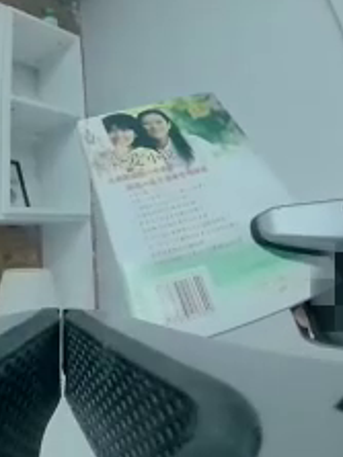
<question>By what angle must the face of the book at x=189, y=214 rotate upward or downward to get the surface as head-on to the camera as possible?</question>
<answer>Turn it 24 deg downward</answer>
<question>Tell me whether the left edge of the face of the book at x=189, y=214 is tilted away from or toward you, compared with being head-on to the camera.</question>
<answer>Toward me</answer>
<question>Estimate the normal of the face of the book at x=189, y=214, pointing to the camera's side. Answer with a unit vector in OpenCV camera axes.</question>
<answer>x=0.19, y=-0.35, z=-0.92</answer>
